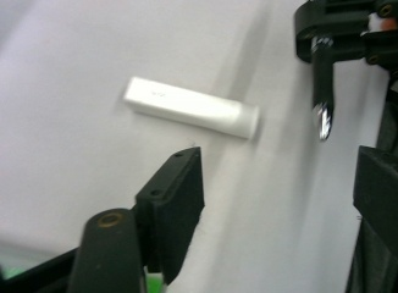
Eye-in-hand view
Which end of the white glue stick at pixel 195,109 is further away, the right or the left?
Left
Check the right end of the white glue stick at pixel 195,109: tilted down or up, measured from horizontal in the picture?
Down
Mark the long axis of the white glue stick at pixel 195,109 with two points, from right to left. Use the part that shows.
257,125 and 126,90
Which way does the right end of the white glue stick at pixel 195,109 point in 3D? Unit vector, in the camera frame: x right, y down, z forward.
x=0.96, y=0.26, z=-0.12
